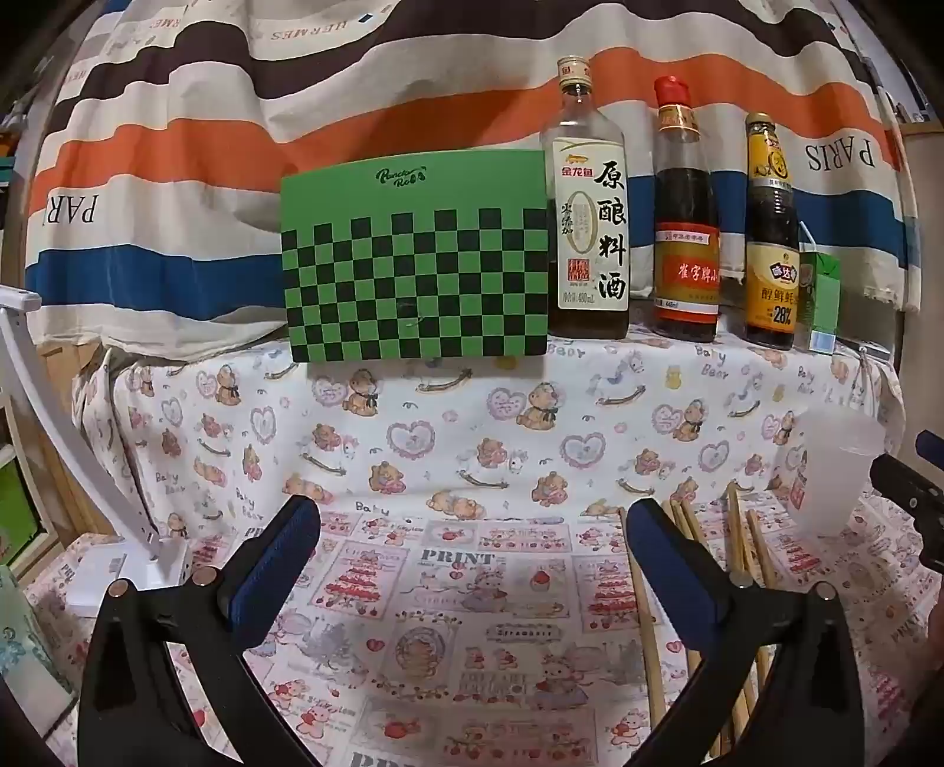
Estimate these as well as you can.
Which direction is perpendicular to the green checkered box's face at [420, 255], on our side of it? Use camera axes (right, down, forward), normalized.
(-0.02, 0.33, -0.94)
